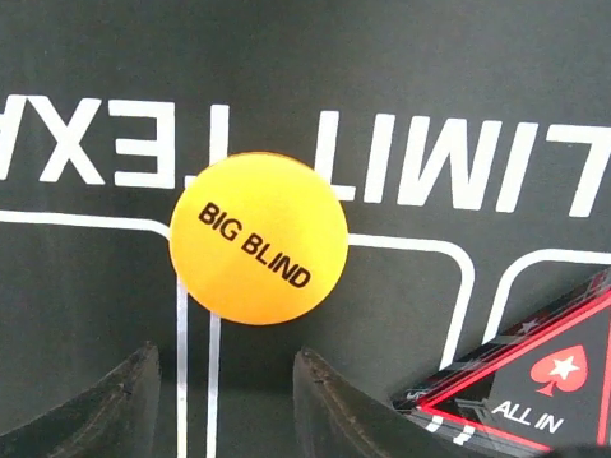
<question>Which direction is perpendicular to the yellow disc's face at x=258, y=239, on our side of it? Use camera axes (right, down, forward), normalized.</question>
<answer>(0.05, 0.27, -0.96)</answer>
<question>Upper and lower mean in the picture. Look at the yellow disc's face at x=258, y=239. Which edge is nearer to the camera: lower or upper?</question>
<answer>Upper.</answer>
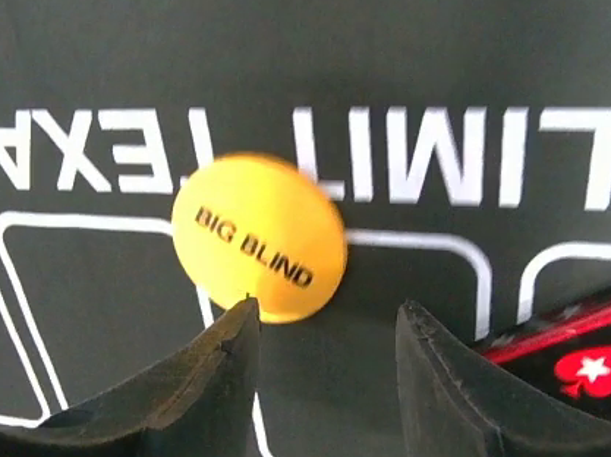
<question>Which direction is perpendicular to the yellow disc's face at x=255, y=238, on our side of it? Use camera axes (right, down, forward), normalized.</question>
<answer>(-0.30, 0.42, -0.85)</answer>
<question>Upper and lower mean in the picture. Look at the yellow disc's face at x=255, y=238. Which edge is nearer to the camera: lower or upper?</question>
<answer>Upper.</answer>
